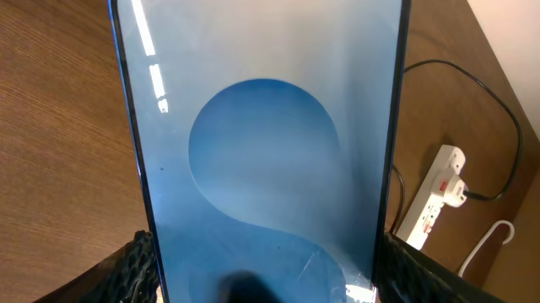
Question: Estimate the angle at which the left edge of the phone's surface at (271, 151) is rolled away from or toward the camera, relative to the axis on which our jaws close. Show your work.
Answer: Normal (right, down, forward): (0.04, 0.21, -0.98)
Line between the fingertips: (1.00, 0.01, 0.00)
Result: toward by 3 degrees

